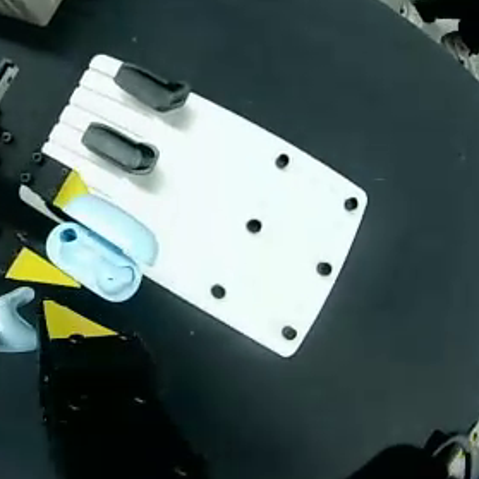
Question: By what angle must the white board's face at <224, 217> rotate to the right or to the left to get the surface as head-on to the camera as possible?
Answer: turn it 9° left

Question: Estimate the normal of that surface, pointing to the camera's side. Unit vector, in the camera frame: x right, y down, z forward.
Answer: x=0.20, y=0.01, z=-0.98

